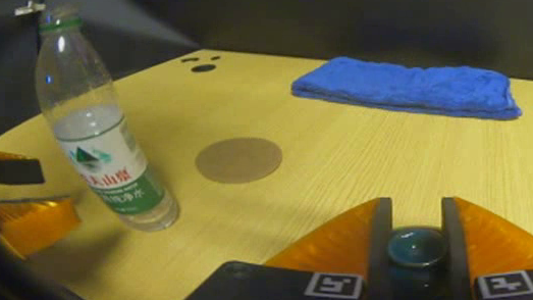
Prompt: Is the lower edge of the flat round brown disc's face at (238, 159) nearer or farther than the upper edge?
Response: nearer

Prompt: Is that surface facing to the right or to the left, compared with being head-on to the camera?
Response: to the left

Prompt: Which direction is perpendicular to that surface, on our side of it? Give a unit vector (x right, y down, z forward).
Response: x=-0.11, y=-0.81, z=-0.57

